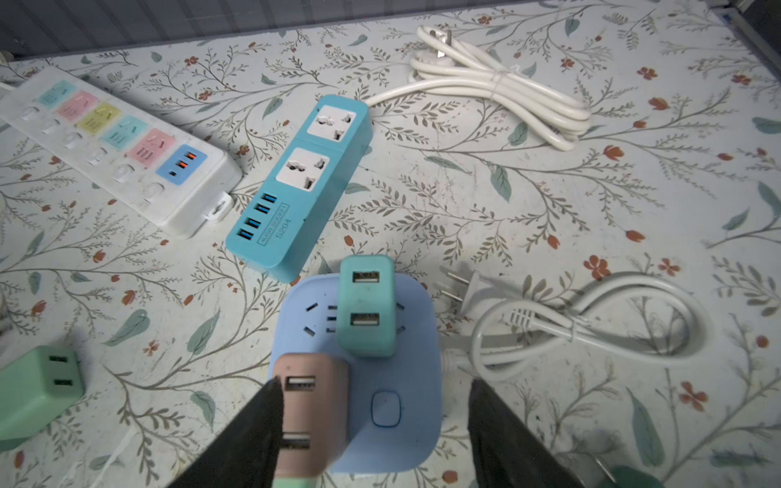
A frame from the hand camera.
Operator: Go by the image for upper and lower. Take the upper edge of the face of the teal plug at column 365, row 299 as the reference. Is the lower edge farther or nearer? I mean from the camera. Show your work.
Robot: Normal (right, down, forward): (-0.04, -0.33, -0.94)
Result: nearer
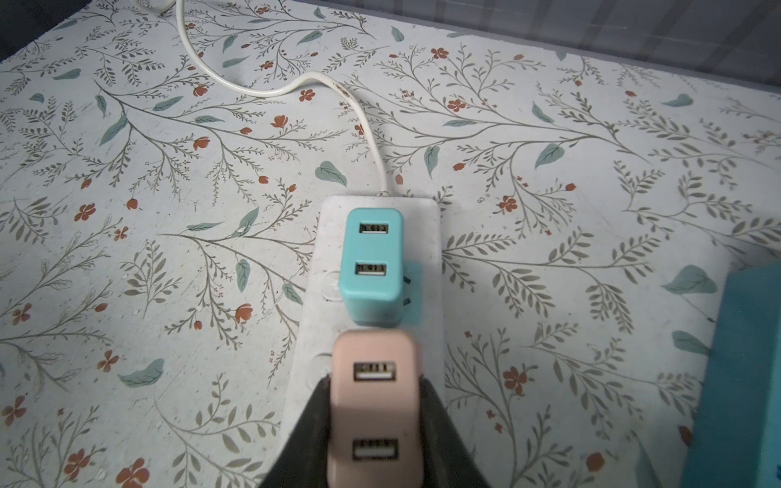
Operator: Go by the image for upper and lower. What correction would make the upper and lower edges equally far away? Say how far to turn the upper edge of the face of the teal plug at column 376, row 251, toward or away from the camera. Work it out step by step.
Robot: Normal (right, down, forward): (-0.02, -0.46, -0.89)
Result: turn it 26 degrees toward the camera
